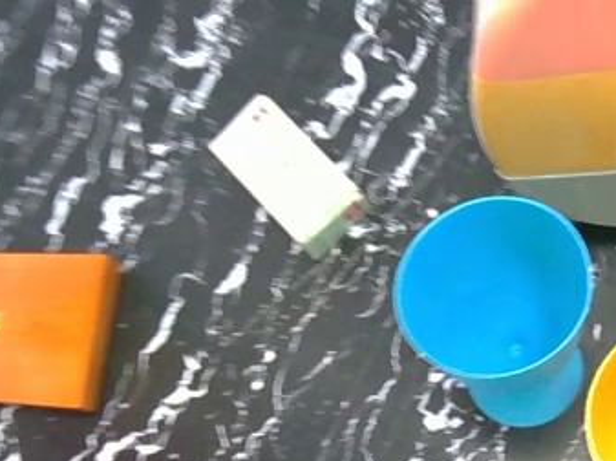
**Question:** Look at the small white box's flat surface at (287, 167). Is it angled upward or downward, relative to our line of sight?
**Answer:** up

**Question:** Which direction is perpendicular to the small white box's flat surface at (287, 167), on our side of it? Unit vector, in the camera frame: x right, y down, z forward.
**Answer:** [-0.40, -0.39, -0.82]

